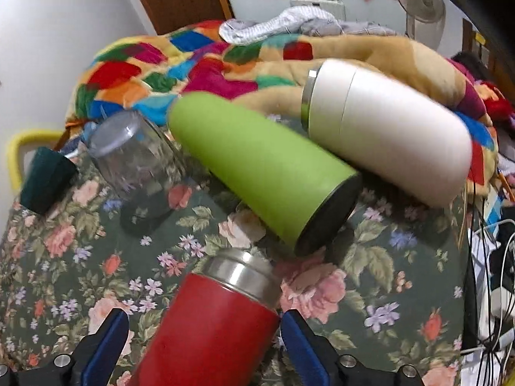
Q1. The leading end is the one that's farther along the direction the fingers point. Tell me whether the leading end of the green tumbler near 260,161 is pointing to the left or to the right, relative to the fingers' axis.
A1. left

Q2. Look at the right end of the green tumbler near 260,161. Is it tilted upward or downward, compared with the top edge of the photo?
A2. down

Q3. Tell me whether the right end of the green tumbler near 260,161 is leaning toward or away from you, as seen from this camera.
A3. toward

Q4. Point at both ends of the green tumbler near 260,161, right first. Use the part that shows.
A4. 338,231 and 173,102

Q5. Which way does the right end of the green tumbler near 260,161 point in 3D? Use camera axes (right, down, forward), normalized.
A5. (0.62, 0.59, -0.52)

